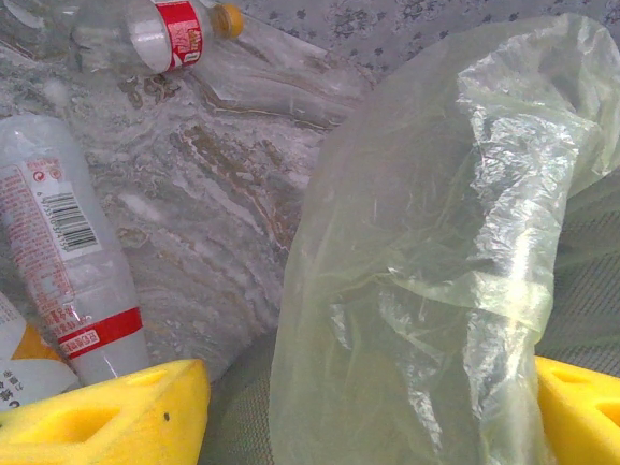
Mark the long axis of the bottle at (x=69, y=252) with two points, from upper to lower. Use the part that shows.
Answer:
(x=20, y=115) and (x=115, y=380)
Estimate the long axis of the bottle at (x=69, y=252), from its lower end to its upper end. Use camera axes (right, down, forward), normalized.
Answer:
x=-0.34, y=-0.94, z=0.01
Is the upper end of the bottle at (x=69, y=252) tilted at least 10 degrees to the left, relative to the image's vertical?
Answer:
Yes
